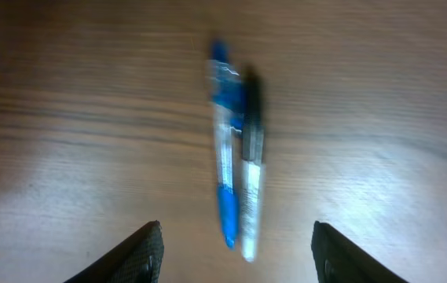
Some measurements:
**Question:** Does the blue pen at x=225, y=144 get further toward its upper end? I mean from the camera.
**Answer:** Nope.

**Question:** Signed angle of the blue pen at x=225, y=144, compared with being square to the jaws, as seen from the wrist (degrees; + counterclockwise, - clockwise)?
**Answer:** 0

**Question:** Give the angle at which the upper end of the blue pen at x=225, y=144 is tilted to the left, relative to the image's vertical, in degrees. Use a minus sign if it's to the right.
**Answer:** 1

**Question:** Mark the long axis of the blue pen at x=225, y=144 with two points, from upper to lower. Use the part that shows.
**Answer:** x=223, y=40 and x=228, y=249

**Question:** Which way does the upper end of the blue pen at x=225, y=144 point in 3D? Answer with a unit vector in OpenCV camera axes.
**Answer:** x=-0.02, y=-0.94, z=-0.35

